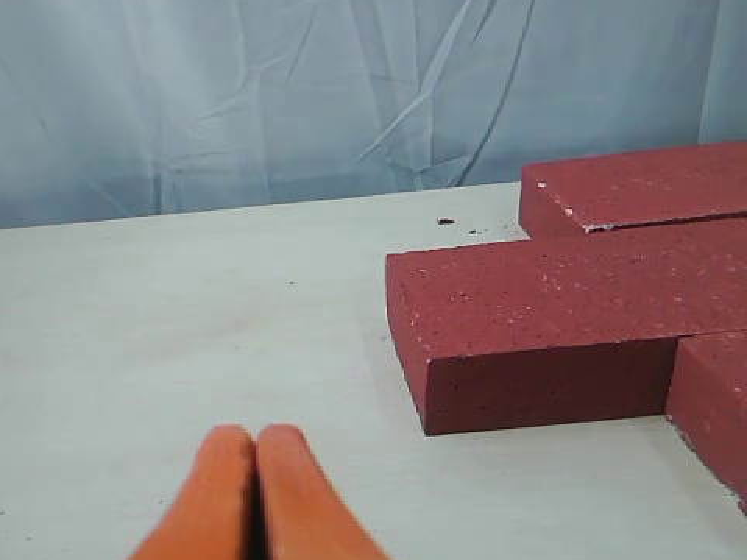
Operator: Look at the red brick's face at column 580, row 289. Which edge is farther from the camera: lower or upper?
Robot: The upper edge.
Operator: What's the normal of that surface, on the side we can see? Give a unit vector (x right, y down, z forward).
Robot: [-0.02, -0.87, -0.49]
